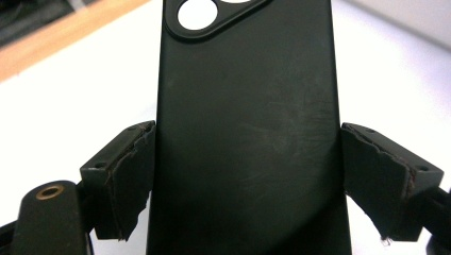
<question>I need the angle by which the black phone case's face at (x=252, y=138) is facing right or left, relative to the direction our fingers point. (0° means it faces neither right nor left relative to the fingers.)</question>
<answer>left by 2 degrees</answer>
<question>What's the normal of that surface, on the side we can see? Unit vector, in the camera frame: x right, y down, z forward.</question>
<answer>(-0.03, -0.17, -0.98)</answer>
